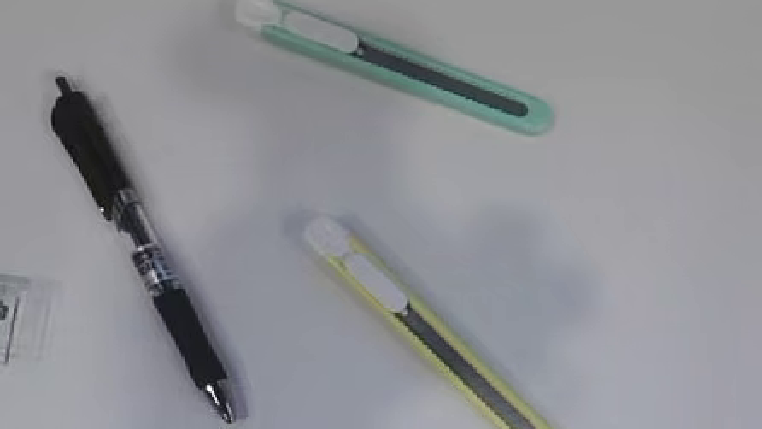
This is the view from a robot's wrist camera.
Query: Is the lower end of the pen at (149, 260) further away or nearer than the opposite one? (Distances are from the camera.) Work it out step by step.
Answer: Ends: lower (233, 422); upper (56, 78)
Axis, upper to lower (right, down, forward): x=0.44, y=0.85, z=-0.30
Result: nearer
